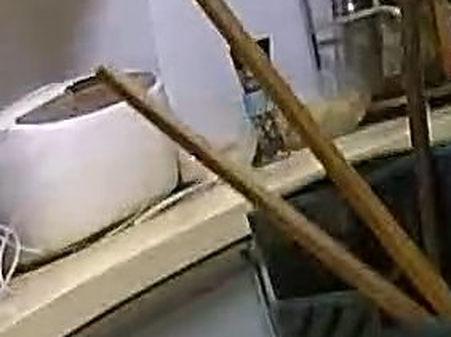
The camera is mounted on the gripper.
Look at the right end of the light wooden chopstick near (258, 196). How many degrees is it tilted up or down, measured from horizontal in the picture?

down by 38 deg

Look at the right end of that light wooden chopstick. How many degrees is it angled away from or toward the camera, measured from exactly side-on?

toward by 8 deg

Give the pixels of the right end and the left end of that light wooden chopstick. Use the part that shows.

(424, 326) and (97, 69)

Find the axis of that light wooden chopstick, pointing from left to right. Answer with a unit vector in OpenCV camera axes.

(0.78, 0.61, -0.18)

